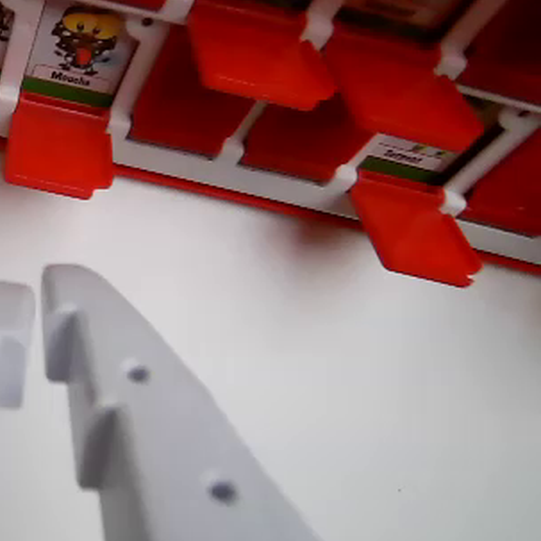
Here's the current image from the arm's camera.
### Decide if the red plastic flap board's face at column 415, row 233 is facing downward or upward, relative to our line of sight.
Up.

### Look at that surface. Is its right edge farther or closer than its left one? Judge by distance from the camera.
Farther.

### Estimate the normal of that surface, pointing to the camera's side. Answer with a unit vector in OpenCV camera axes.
(0.43, -0.66, -0.62)

